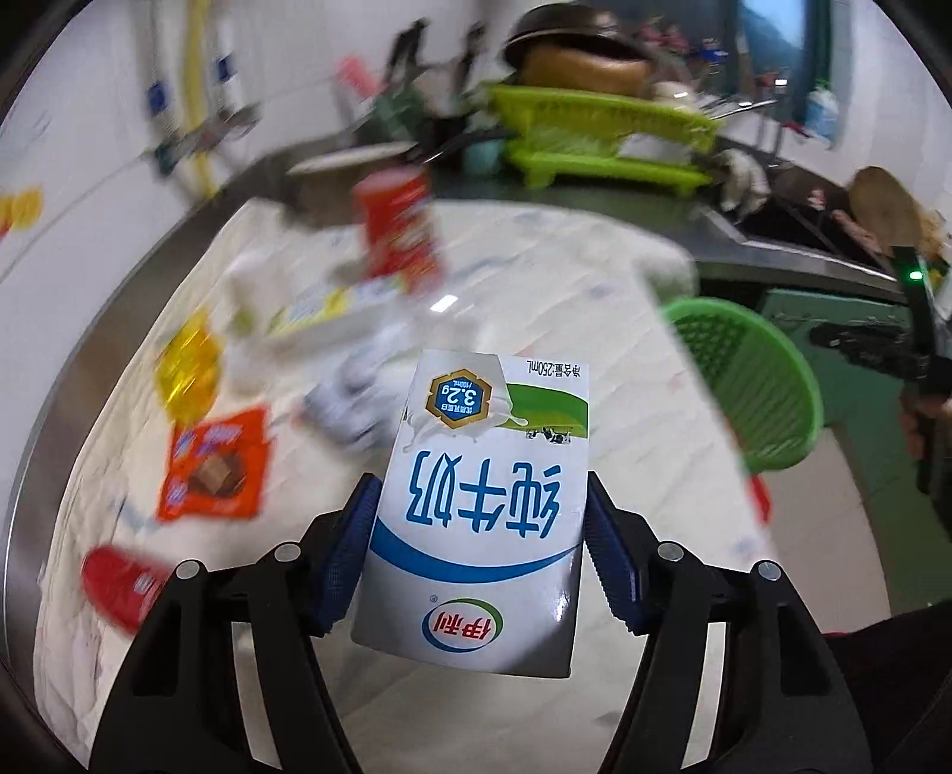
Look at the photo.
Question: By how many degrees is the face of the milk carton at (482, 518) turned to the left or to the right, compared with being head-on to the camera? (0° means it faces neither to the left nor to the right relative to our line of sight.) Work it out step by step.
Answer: Normal (right, down, forward): [-0.01, -0.52, -0.85]
Result: 0 degrees.

